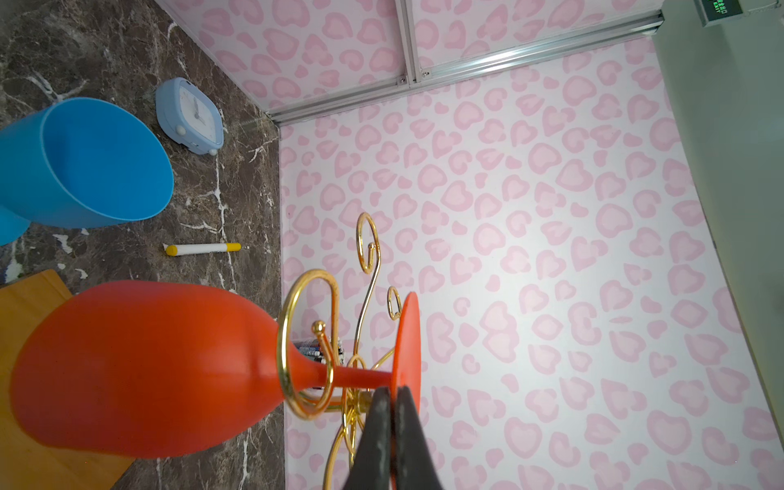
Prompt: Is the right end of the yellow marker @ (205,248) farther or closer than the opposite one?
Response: Farther.

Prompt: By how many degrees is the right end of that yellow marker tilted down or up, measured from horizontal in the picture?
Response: Up by 3 degrees.

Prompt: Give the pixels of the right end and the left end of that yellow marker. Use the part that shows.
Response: (241,246) and (165,251)

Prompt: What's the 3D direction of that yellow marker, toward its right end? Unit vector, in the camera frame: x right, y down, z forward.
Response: (0.18, -0.03, 0.98)

